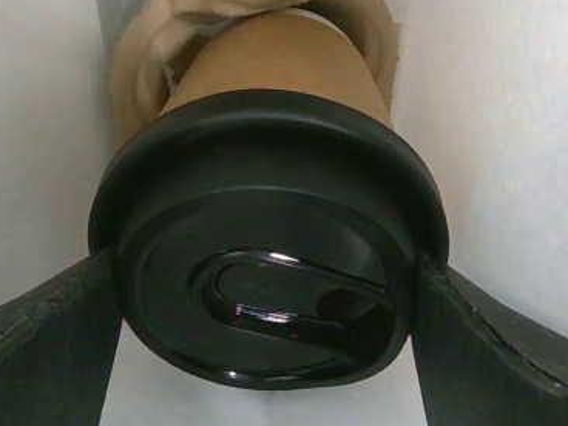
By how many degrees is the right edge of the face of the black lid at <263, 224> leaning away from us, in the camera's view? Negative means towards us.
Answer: -6
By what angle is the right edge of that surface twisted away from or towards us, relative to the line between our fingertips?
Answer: Towards us by 2 degrees
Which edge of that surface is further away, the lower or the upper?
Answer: The lower edge
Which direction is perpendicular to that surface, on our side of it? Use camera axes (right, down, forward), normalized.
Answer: [-0.05, 0.63, -0.77]
